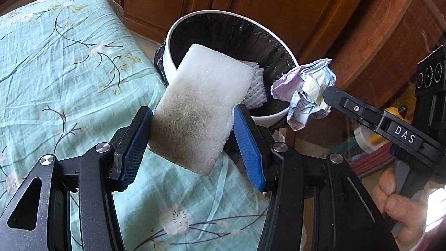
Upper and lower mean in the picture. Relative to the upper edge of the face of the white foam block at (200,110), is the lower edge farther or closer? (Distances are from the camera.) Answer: Closer
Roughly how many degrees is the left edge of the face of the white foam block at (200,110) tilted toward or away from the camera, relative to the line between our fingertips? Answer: Away by 1 degree
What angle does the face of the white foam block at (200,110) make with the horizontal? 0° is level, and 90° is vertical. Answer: 20 degrees
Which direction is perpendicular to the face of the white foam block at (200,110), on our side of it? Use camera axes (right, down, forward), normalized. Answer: x=0.16, y=-0.10, z=-0.98
